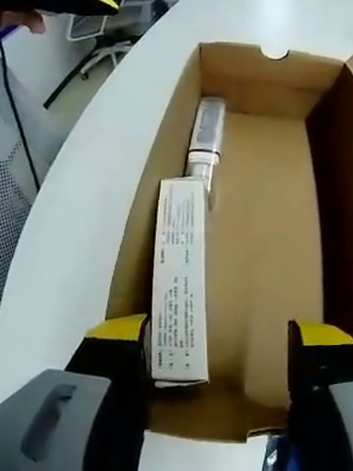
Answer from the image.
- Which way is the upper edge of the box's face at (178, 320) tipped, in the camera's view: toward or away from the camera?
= Away
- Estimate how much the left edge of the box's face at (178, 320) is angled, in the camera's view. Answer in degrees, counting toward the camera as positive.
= -7
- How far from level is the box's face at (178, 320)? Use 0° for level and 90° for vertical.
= 6°
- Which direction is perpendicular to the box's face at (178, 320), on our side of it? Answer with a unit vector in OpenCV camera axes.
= [-0.12, -0.49, -0.86]
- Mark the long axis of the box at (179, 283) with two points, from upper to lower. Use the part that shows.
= (183, 178) and (181, 386)
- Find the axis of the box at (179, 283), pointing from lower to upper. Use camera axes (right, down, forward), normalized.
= [0.04, -0.89, 0.46]
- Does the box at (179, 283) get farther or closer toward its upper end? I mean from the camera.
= Farther
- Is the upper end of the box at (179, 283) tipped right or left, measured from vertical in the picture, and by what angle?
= 0°
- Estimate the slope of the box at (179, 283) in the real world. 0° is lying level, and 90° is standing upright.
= 3°
